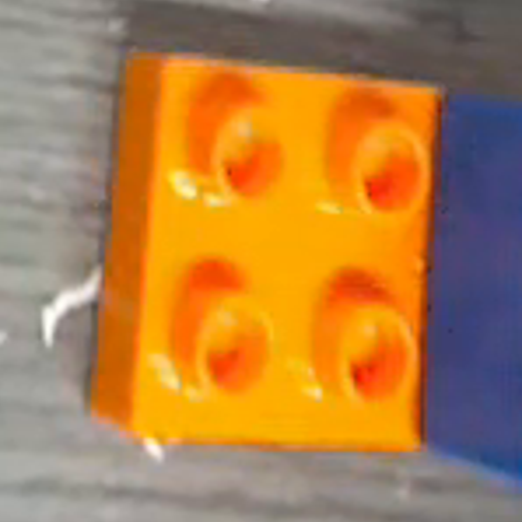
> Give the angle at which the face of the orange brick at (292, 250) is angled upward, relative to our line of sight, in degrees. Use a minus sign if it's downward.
-4
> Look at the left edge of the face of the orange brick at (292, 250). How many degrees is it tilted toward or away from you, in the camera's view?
Toward by 30 degrees.
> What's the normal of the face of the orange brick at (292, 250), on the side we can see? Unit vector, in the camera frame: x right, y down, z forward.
(0.49, 0.07, -0.87)
